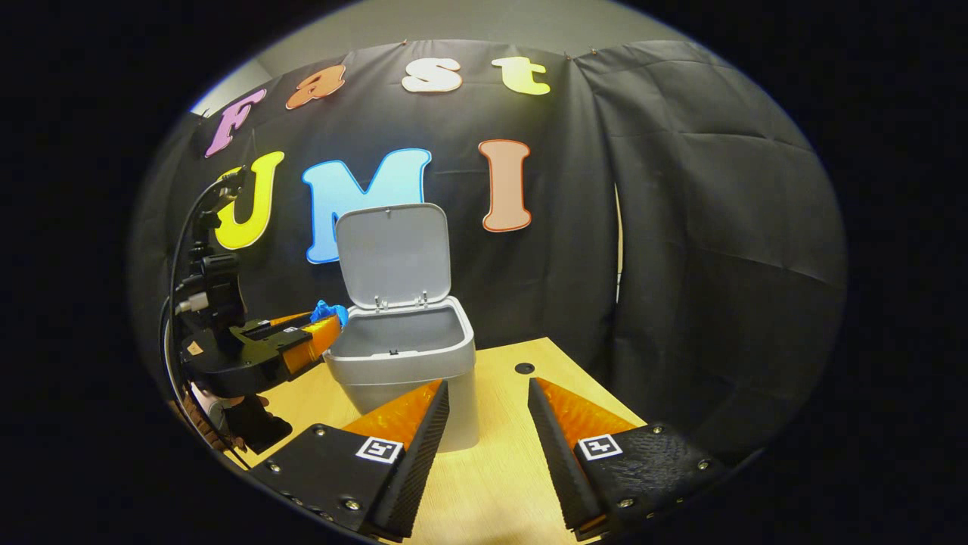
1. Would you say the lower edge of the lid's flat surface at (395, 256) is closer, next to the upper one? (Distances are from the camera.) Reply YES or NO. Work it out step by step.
Normal (right, down, forward): [0.25, 0.29, -0.92]
Result: NO
